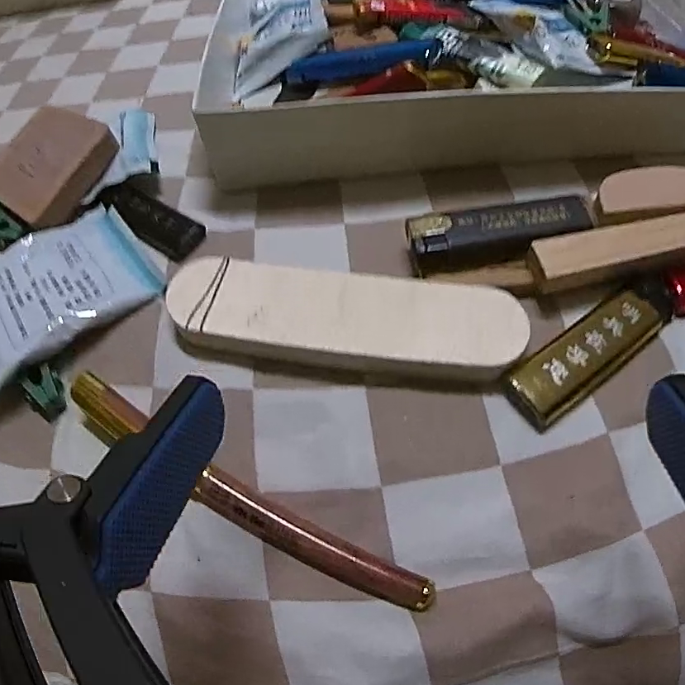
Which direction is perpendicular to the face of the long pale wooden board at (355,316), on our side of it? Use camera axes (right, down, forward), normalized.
[-0.07, -0.46, -0.88]
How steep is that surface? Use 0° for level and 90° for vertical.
2 degrees
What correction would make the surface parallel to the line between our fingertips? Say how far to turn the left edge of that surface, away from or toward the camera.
Turn it 4 degrees away from the camera
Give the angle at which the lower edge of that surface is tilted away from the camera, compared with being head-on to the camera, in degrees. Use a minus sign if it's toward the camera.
-30
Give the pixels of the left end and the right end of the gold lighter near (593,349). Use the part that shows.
(516,409) and (666,287)
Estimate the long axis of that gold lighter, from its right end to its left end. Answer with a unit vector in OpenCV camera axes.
[-0.86, 0.48, -0.16]
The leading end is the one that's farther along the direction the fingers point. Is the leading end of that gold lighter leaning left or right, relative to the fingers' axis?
Right
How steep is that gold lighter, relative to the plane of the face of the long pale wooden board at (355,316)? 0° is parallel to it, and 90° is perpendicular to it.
1 degree
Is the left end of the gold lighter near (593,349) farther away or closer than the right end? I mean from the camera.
Closer
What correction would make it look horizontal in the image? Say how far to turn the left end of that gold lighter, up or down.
Turn it 39 degrees up
